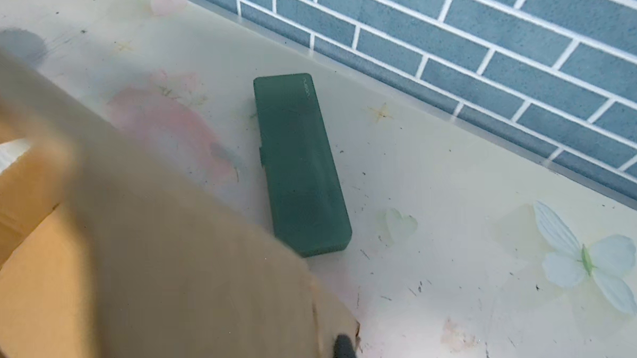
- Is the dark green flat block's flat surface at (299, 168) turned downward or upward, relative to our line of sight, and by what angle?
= upward by 32 degrees
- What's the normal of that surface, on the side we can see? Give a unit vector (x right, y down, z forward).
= [0.07, -0.51, -0.86]
